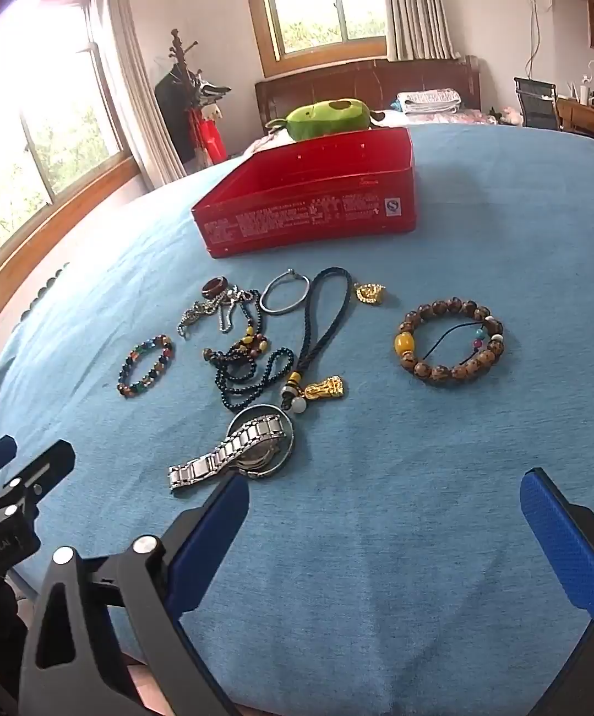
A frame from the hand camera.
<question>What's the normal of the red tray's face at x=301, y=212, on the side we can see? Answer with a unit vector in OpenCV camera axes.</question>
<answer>(-0.20, 0.75, -0.63)</answer>
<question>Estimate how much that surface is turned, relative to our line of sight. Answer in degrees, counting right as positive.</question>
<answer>-15</answer>
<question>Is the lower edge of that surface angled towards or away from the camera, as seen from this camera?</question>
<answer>away</answer>
